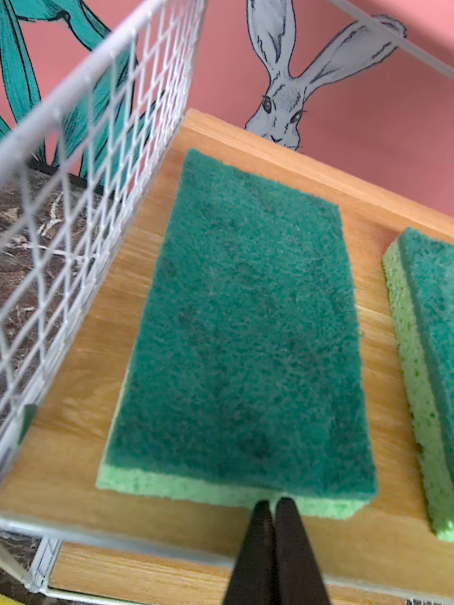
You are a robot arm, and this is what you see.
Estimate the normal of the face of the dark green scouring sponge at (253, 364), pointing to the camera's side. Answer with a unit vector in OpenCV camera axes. [0.19, -0.60, -0.78]
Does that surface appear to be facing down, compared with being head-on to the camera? nope
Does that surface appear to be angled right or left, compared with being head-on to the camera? right
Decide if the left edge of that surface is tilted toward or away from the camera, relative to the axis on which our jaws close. toward
